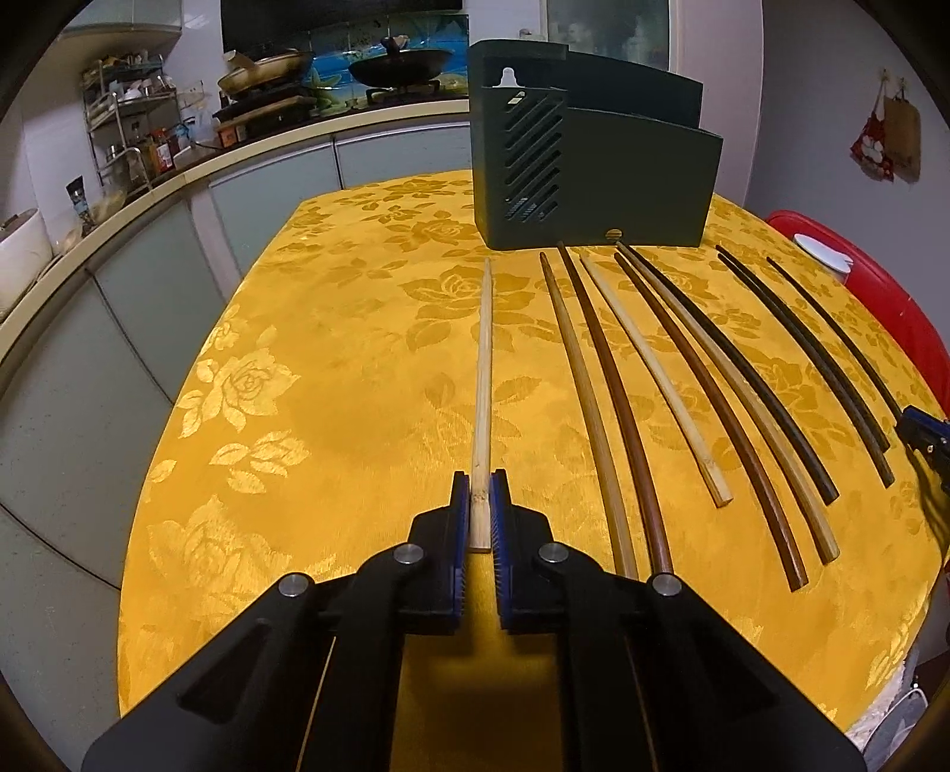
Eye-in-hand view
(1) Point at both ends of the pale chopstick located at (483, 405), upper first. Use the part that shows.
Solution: (487, 258) and (477, 553)
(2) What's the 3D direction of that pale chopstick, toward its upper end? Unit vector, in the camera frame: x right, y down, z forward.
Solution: x=0.04, y=-0.72, z=0.69
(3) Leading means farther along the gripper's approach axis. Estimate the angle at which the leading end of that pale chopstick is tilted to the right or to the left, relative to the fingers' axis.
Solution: Right by 3 degrees.
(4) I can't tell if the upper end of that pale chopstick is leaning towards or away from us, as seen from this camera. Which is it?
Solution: Away.
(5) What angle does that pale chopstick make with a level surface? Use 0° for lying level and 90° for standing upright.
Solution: 0 degrees.
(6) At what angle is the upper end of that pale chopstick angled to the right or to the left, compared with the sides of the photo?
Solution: Right by 2 degrees.
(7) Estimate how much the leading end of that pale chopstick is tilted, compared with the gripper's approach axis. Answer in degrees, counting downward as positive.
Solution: -32
